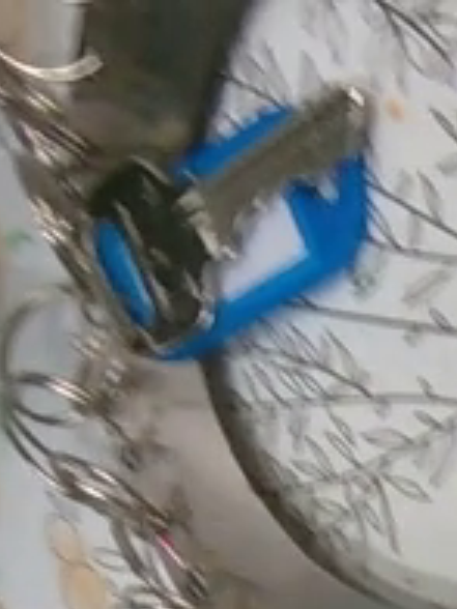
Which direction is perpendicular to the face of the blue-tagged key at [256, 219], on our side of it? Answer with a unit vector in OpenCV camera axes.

x=-0.69, y=0.00, z=-0.73

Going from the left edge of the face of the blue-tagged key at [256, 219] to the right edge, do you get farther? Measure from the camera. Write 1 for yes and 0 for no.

0

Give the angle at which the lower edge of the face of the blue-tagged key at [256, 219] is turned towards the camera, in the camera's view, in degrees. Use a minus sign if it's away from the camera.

4

